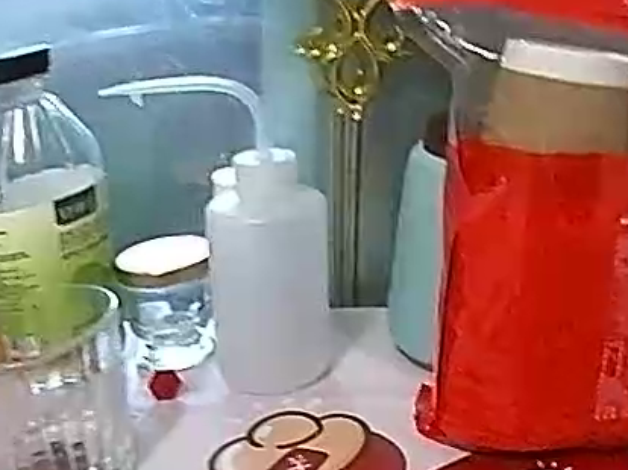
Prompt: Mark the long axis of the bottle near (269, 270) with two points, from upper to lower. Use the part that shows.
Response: (268, 148) and (273, 393)

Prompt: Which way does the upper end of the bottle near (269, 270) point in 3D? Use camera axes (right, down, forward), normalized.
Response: x=-0.02, y=-0.97, z=-0.24

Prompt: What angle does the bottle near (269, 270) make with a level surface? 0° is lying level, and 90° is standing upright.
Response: 83 degrees

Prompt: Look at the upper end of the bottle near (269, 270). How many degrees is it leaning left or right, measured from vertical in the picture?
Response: 1 degree left

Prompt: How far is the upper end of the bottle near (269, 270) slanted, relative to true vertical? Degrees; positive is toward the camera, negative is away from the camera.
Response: -7

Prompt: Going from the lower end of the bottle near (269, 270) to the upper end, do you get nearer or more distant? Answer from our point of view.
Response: nearer

